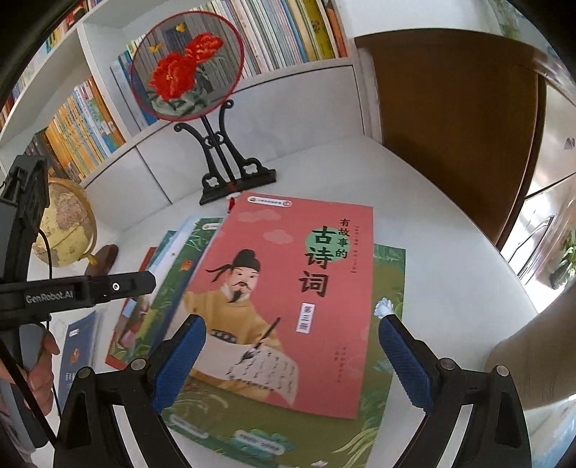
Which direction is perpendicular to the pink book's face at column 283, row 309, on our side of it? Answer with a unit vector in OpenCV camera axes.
x=-0.06, y=-0.66, z=-0.75

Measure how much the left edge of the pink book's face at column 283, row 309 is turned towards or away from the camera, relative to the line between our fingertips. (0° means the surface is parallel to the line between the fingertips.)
away by 3 degrees

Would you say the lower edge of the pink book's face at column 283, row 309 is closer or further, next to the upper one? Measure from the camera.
closer

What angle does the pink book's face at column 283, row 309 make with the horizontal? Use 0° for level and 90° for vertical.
13 degrees

